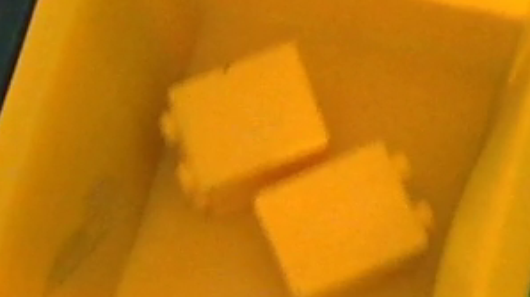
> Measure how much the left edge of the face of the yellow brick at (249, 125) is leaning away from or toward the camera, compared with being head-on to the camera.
6 degrees away from the camera
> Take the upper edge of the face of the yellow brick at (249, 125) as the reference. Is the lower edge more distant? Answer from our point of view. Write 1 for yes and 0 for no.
0
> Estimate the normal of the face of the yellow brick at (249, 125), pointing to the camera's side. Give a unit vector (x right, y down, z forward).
x=-0.08, y=-0.33, z=-0.94
